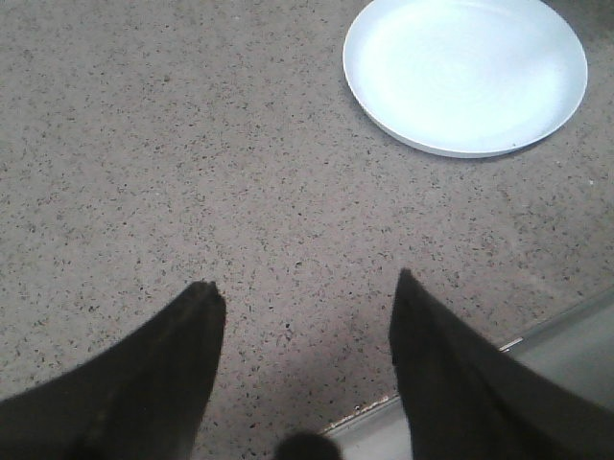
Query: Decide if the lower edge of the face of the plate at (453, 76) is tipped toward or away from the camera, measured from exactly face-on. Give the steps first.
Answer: Normal (right, down, forward): [-0.05, -0.43, -0.90]
Result: Toward the camera.
